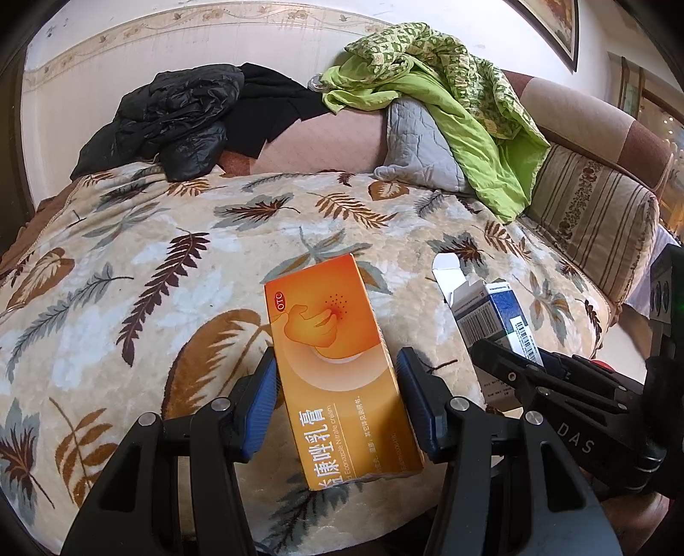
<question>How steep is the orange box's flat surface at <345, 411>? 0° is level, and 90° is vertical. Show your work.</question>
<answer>Normal (right, down, forward): (-0.11, -0.53, -0.84)
Up: (0.15, -0.78, -0.61)
Result: 24°</answer>
